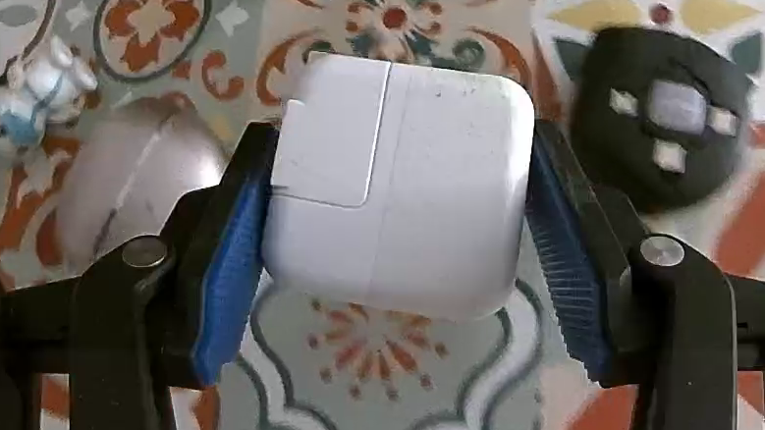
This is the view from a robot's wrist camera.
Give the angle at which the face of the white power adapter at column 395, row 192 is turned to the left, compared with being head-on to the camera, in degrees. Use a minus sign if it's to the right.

1

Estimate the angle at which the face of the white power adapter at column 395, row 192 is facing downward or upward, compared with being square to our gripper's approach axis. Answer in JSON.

{"direction": "up", "degrees": 40}

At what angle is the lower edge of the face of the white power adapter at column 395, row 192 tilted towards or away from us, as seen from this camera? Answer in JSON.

{"direction": "towards", "degrees": 5}

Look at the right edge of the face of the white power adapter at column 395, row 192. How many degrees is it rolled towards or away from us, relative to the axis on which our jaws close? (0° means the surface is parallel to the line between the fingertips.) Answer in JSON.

{"direction": "towards", "degrees": 1}

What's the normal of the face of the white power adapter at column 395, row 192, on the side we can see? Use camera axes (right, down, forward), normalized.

[-0.04, -0.05, -1.00]

